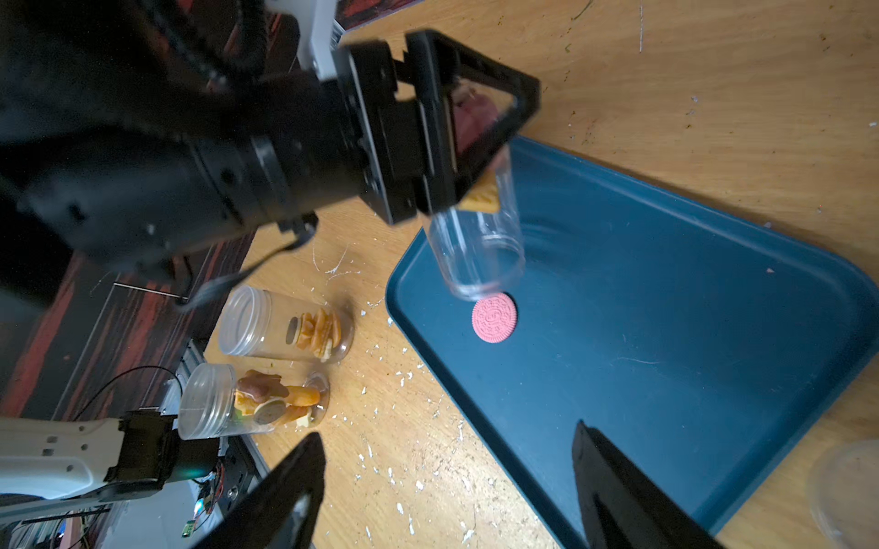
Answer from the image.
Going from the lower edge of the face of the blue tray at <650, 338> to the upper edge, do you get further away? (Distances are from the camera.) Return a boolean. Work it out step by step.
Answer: Normal (right, down, forward): x=-0.57, y=-0.30, z=-0.77
Result: True
